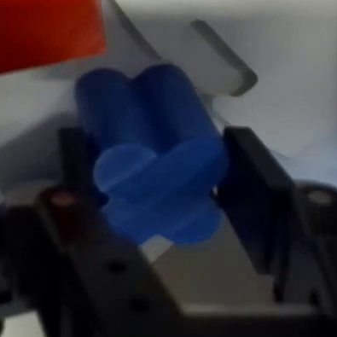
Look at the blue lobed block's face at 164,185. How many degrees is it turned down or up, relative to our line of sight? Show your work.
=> Normal (right, down, forward): x=0.31, y=0.55, z=-0.78
Result: 36 degrees down
